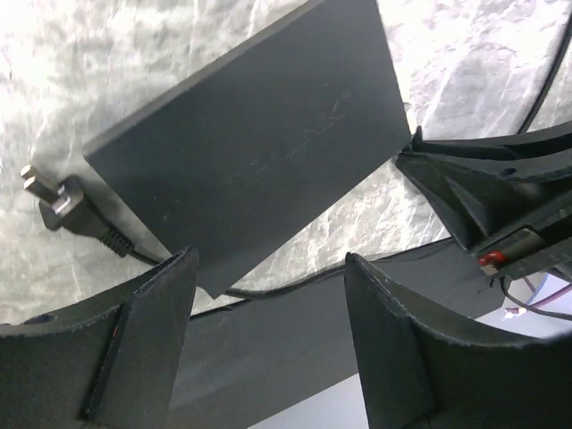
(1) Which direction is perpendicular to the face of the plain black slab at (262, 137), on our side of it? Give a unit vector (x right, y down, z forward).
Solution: x=0.47, y=0.37, z=-0.80
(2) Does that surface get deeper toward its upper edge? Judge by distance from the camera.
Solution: No.
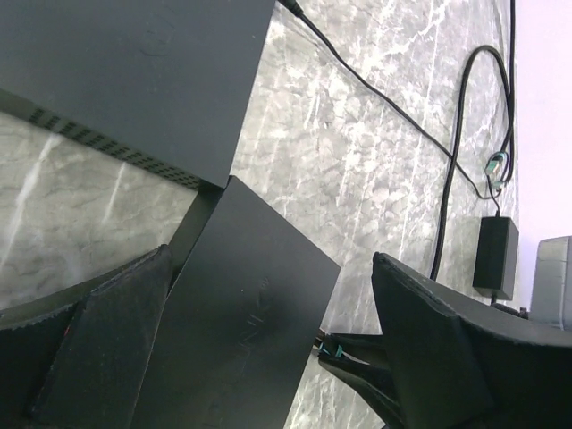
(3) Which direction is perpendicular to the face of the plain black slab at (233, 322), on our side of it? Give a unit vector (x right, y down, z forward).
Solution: x=0.70, y=0.00, z=-0.71
